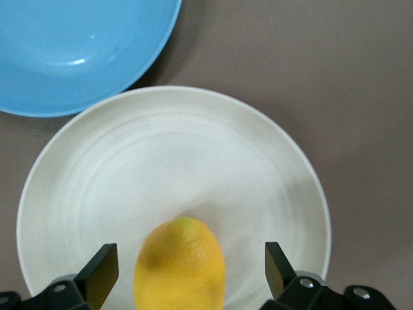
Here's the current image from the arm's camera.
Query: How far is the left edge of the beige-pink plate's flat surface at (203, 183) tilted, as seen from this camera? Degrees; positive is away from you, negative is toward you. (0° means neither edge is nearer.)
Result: 5
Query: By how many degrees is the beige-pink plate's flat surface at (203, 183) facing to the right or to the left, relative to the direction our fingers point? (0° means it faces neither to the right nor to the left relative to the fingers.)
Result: 4 degrees left.
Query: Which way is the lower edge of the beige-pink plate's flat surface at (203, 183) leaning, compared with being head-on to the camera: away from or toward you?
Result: Away.
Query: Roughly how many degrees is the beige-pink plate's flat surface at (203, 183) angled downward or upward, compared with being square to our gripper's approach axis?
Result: 6 degrees down.
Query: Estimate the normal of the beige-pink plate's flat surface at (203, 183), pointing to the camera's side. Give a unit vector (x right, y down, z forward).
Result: x=-0.07, y=0.21, z=-0.97
